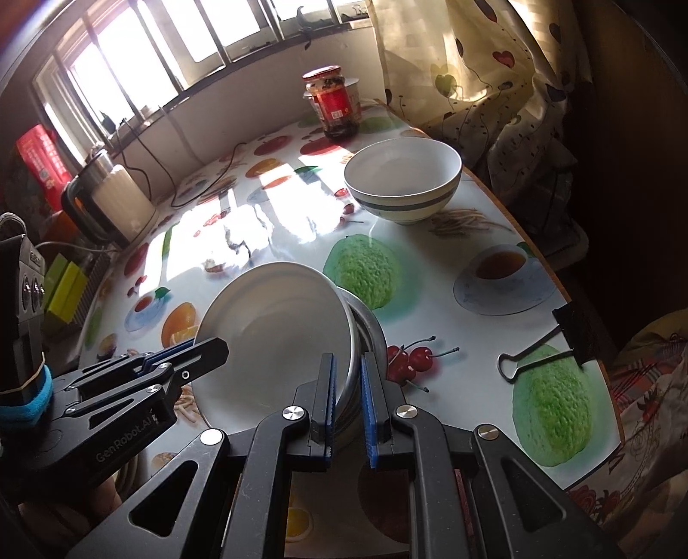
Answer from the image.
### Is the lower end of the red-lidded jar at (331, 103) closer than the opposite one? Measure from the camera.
no

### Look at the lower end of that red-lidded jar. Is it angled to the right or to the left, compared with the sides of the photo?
to the right

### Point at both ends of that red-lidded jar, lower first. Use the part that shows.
(343, 138) and (319, 68)

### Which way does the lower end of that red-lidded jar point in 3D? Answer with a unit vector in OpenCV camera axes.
x=0.28, y=0.59, z=0.76

